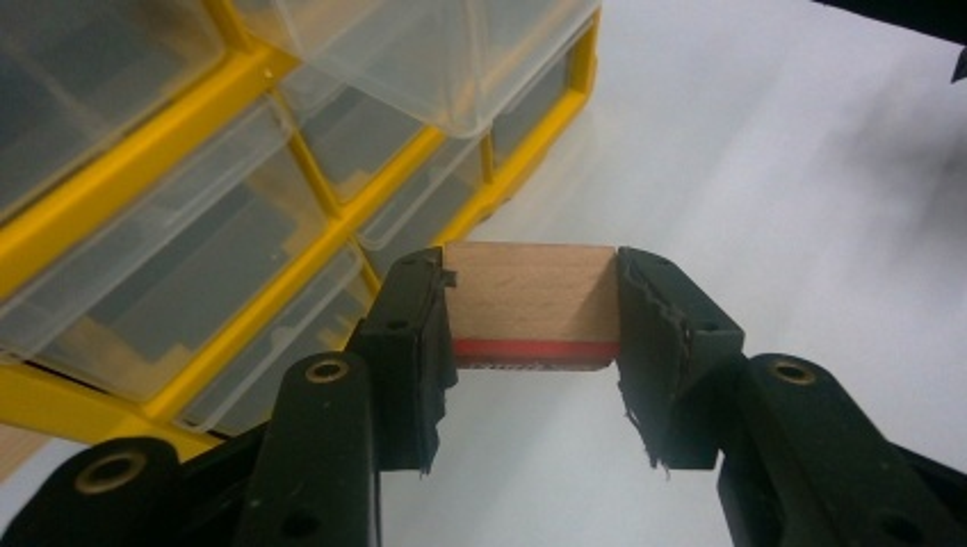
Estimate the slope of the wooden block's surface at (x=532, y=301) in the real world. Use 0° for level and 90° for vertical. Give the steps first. Normal (right, down, forward): [0.01, -0.23, -0.97]
Up: [-0.06, -0.48, -0.87]
Result: 16 degrees
